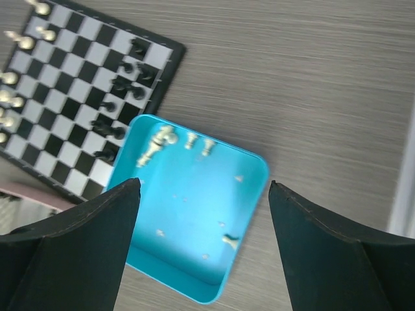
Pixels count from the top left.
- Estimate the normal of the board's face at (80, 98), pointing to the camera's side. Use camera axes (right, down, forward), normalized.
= x=-0.21, y=-0.08, z=-0.98
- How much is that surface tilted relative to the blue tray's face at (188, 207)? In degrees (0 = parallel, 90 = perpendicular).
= 0°
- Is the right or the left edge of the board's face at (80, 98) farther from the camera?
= Left
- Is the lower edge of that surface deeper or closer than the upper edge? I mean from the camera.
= Closer
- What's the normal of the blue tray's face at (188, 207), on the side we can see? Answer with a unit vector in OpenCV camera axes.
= x=-0.20, y=-0.08, z=-0.98
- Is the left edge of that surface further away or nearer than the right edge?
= Further away
